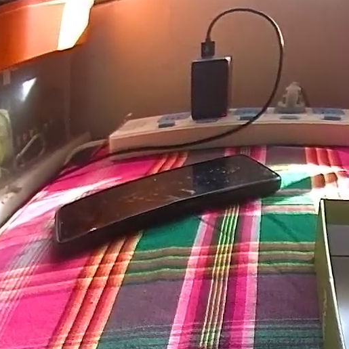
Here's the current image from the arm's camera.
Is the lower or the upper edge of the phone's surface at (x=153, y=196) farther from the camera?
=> upper
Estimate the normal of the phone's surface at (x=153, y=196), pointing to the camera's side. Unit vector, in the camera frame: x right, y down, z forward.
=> (-0.13, -0.93, -0.34)
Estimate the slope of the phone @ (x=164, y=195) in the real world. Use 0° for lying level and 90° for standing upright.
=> 0 degrees
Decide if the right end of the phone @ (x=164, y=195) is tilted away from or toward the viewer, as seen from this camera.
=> away
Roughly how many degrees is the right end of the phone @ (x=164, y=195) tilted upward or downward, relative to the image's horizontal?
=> up by 16 degrees
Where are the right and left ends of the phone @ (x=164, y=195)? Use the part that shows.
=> (x=279, y=169) and (x=54, y=234)
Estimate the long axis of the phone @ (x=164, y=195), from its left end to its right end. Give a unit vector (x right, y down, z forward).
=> (0.96, -0.20, 0.20)
